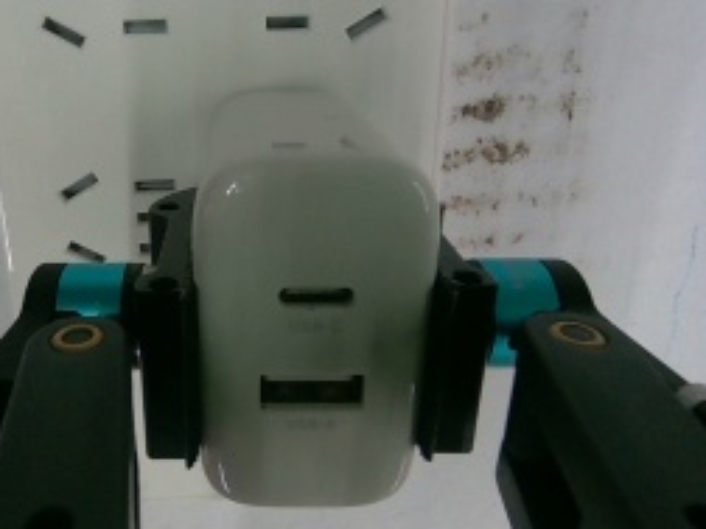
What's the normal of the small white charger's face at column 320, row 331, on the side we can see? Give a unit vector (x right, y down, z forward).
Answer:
(0.21, 0.38, -0.90)
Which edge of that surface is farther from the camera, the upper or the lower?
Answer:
lower
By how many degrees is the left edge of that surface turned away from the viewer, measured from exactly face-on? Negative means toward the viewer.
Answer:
-10
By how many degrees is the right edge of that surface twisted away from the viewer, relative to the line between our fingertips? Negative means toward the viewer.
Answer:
1
